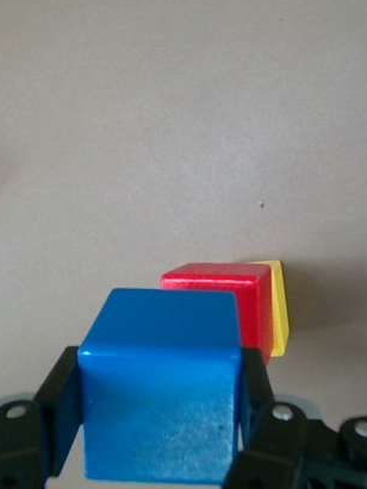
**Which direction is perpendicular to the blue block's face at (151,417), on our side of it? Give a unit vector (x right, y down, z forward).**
(-0.06, 0.25, -0.97)

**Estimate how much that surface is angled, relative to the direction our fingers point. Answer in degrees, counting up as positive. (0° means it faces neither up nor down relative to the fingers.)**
-3

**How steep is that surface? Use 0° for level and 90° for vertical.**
17 degrees

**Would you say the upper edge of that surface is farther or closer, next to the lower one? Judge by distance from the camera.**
closer

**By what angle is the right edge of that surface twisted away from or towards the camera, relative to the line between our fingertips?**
2 degrees towards

